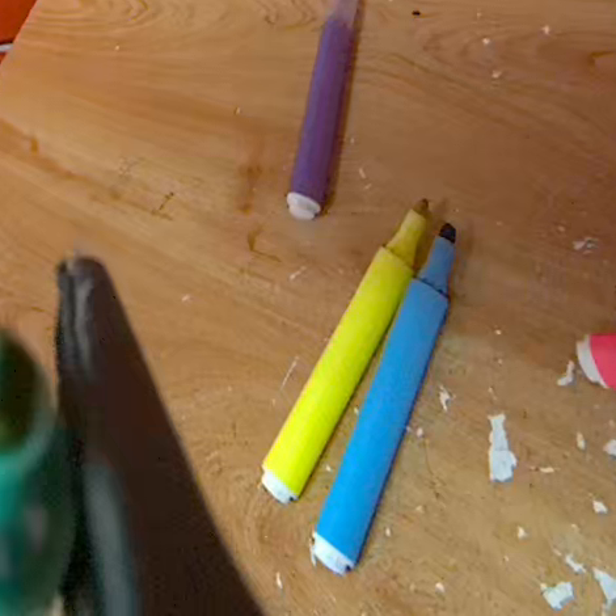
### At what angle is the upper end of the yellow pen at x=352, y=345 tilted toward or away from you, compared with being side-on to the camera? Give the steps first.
Ends: upper x=426, y=203; lower x=272, y=497
Axis, lower to upper (right, down, forward): [0.56, -0.83, 0.02]
Result: 1° away

